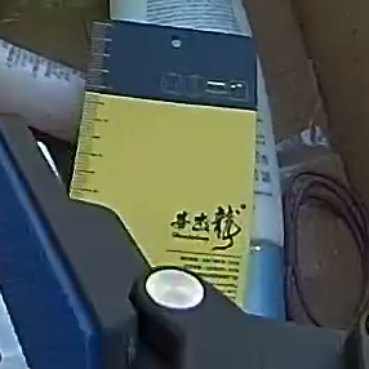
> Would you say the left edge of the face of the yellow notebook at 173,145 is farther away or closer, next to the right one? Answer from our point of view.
Closer
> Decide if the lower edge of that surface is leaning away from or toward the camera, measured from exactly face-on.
Toward the camera
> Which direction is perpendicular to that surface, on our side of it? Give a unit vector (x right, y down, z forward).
x=0.21, y=-0.33, z=-0.92
